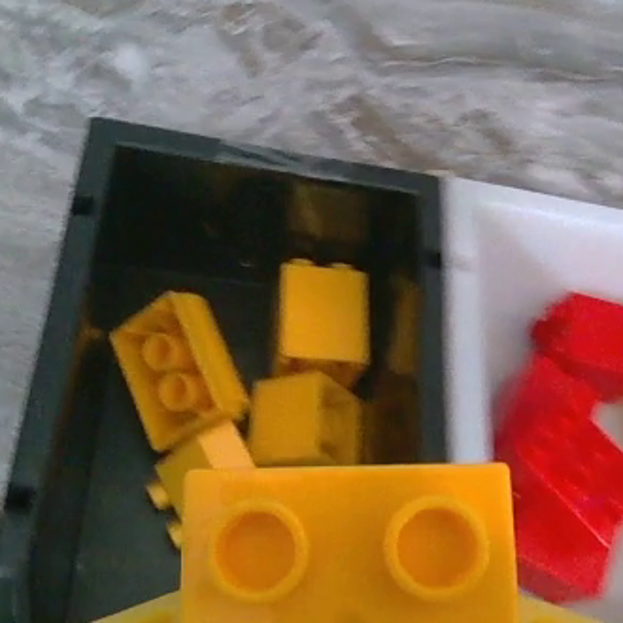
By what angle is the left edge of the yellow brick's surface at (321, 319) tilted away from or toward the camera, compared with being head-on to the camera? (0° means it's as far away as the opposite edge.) 13 degrees toward
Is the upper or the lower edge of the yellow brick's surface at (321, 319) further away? Upper
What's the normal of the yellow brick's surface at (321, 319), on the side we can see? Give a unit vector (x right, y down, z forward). x=0.19, y=-0.44, z=-0.88
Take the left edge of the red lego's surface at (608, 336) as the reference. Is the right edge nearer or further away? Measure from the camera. Further away
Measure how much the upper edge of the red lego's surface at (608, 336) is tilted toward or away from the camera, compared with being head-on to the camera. 27 degrees away
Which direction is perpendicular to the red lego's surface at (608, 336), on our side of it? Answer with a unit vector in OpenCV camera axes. x=0.18, y=-0.42, z=-0.89
